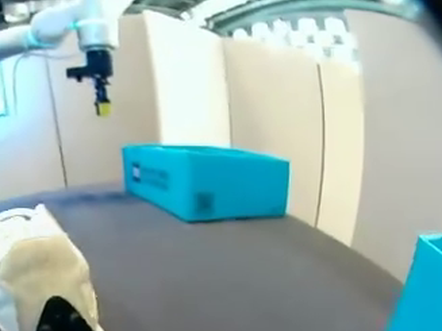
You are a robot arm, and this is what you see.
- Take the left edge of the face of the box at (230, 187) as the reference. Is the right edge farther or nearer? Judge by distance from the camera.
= farther
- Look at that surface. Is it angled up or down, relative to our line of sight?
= down
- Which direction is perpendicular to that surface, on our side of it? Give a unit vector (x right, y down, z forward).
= (0.61, 0.13, -0.78)
